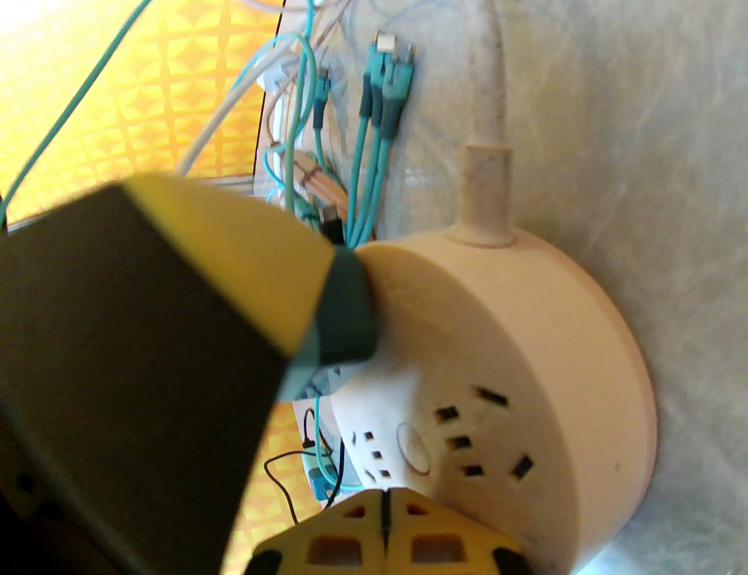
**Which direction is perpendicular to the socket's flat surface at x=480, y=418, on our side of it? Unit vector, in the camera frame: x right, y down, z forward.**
[-0.82, 0.22, -0.53]

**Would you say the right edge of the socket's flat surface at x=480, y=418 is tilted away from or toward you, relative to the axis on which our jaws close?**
Toward.

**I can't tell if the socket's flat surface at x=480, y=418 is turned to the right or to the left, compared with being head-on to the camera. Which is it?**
Left.

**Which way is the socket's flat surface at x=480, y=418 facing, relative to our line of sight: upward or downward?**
Down.

